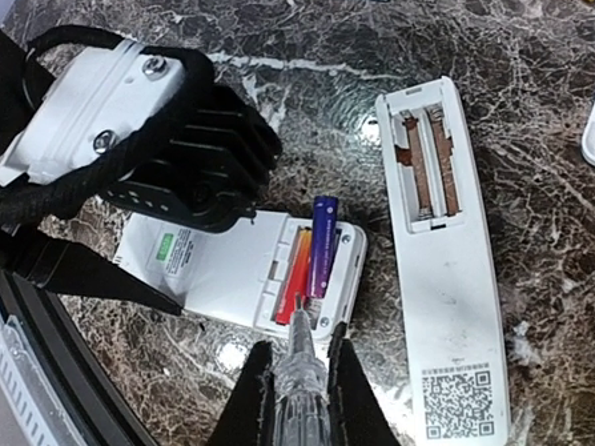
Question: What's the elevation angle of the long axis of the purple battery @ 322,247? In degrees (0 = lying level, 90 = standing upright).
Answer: 0 degrees

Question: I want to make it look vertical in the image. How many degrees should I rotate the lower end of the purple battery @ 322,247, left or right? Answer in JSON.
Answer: {"turn": "right", "degrees": 5}

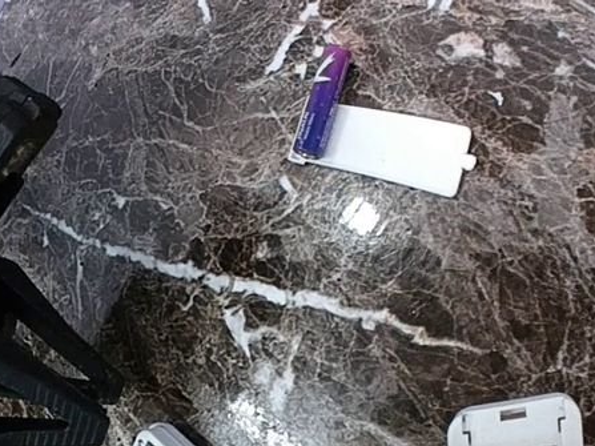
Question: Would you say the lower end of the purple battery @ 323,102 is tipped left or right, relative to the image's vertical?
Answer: Left

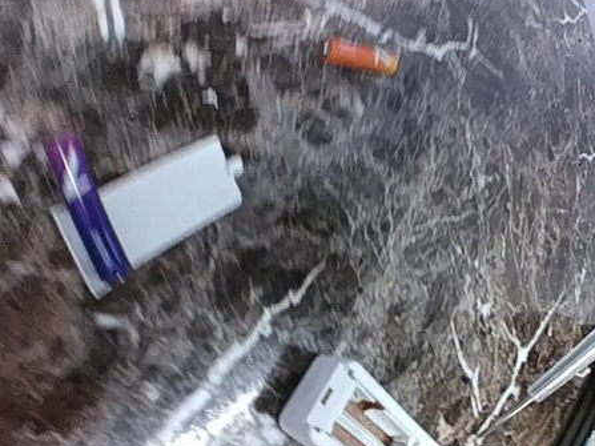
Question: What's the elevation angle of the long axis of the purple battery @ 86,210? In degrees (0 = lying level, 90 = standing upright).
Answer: 0 degrees

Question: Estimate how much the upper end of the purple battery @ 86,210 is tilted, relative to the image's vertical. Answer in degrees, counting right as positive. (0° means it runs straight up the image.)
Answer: -22

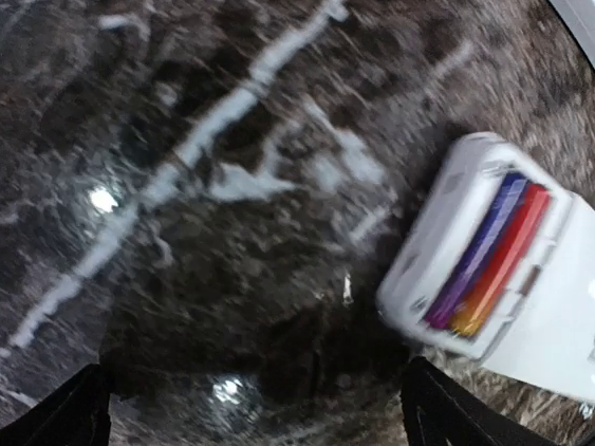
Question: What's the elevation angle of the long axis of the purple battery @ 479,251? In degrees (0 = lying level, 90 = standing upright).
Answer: 0 degrees

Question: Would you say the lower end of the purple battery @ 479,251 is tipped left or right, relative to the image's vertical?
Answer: Left

